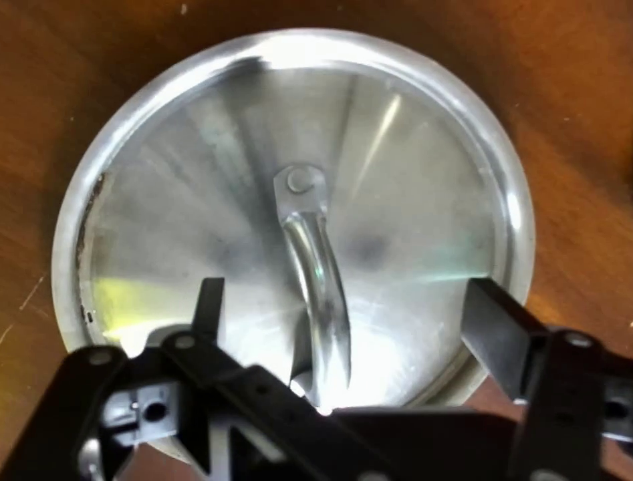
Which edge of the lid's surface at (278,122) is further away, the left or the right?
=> right
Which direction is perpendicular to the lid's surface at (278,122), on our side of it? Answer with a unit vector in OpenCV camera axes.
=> x=0.22, y=0.34, z=-0.91
